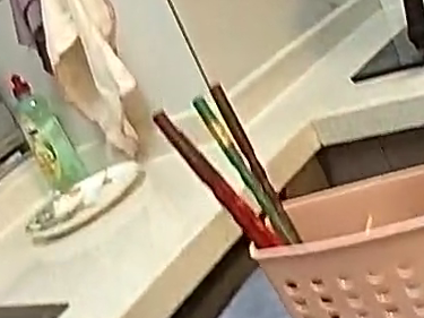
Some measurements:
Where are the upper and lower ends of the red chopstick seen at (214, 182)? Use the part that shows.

(155, 112) and (275, 250)

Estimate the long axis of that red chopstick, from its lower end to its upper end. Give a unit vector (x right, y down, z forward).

[-0.66, -0.75, -0.07]

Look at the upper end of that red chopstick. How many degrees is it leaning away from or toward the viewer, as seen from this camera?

Toward by 5°

